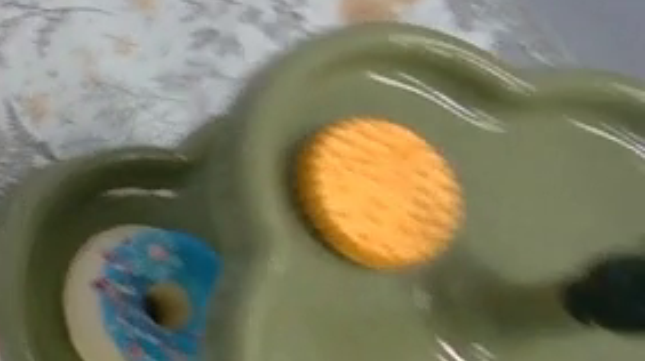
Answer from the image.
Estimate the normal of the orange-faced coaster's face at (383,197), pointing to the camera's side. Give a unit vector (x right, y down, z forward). [0.61, -0.26, -0.75]
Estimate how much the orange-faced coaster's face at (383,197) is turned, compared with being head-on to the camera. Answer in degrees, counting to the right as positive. 42
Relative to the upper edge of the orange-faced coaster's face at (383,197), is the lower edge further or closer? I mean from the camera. Closer.
